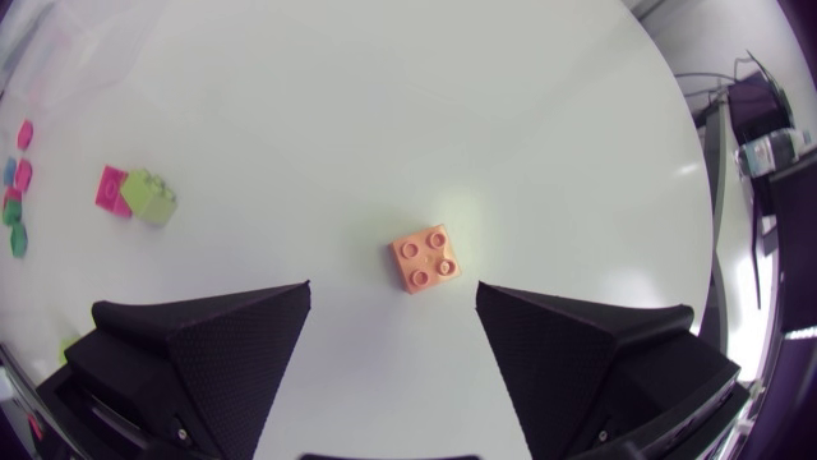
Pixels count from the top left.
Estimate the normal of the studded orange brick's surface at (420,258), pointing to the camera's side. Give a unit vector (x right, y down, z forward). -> x=0.18, y=-0.11, z=-0.98
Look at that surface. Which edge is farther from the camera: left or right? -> right
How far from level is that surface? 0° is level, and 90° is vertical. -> 1°
